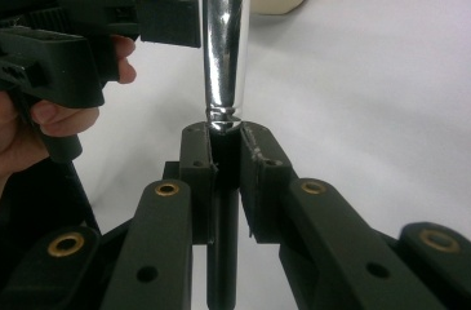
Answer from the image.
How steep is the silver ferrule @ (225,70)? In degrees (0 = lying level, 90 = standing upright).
33°

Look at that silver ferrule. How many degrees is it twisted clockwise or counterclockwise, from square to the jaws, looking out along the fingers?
CCW by 1°

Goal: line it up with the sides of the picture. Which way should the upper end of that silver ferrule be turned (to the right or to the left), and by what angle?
0°

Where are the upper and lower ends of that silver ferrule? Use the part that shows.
(225,0) and (224,132)

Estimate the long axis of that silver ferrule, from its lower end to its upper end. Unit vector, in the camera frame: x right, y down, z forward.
(0.02, -0.97, -0.23)

